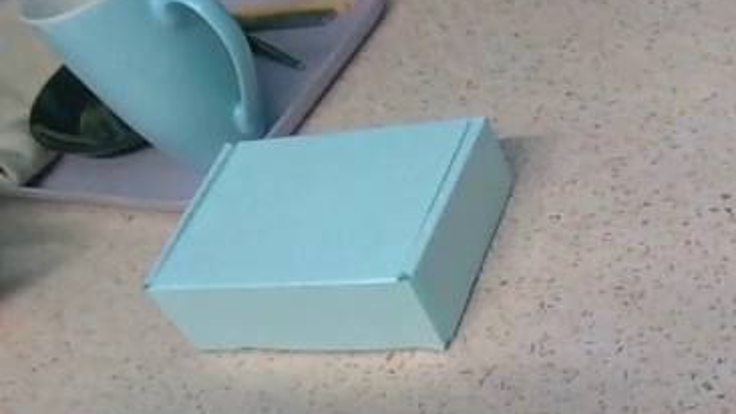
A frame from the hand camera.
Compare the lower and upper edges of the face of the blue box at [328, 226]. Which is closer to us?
lower
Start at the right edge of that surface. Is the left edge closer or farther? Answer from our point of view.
farther
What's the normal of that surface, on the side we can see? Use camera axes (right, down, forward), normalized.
x=-0.48, y=-0.70, z=-0.53
